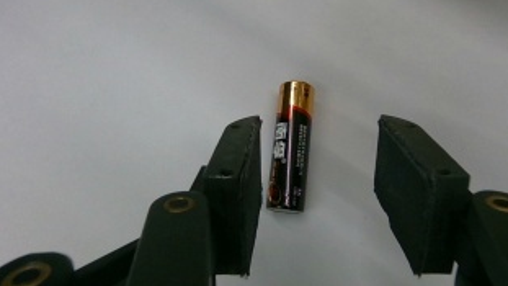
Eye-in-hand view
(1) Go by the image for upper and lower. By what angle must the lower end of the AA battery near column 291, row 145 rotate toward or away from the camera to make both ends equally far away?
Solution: turn it 13 degrees away from the camera
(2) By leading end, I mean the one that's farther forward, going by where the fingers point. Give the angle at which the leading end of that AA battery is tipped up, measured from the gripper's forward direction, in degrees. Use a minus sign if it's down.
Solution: 57
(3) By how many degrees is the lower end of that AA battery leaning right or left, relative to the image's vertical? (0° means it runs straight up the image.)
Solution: 5 degrees left
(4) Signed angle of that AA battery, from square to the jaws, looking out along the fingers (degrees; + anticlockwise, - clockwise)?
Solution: -5
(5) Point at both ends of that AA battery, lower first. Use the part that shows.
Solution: column 285, row 210 and column 296, row 81
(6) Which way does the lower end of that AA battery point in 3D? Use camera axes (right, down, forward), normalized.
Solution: (-0.11, 0.97, -0.21)
